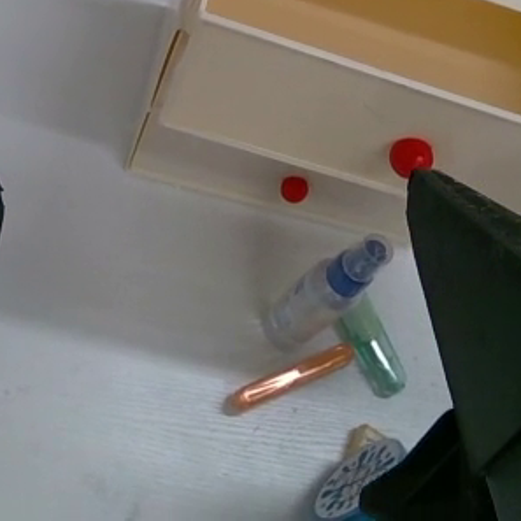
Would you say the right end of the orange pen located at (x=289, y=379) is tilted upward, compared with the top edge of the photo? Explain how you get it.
Ends: right (x=353, y=351); left (x=225, y=406)
Result: yes
